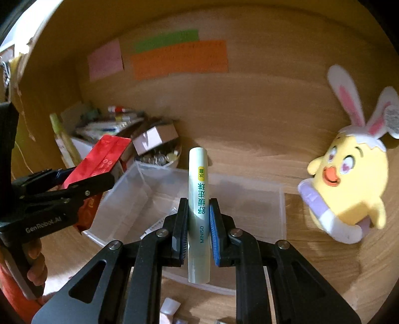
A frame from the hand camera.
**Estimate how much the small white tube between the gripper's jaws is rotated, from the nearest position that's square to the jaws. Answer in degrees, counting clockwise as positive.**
-1

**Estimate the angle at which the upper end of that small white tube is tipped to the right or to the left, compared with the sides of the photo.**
Left by 1 degree.

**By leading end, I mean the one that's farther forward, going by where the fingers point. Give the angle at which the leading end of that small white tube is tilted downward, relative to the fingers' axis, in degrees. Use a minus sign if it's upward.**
-54

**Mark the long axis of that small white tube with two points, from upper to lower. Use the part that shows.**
x=197, y=147 and x=199, y=283

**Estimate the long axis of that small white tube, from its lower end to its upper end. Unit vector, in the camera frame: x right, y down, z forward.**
(-0.02, -0.93, 0.37)

